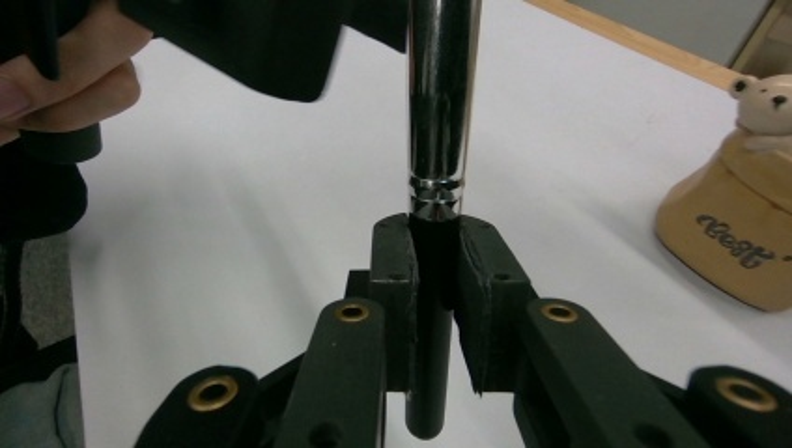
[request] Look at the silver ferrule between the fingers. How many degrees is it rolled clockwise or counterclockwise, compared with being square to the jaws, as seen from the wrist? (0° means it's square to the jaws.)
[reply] 0°
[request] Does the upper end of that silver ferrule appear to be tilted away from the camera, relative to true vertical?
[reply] yes
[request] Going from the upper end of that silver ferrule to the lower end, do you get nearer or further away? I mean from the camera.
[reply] further away
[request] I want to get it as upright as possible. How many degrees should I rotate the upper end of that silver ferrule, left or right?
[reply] turn it 3° right
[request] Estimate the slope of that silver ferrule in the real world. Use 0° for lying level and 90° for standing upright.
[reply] 67°
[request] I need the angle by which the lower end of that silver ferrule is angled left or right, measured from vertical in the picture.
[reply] 3° left
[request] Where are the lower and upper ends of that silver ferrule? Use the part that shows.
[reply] (433,220) and (445,0)
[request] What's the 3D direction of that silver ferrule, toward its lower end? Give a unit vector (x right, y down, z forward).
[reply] [-0.01, 0.91, 0.42]
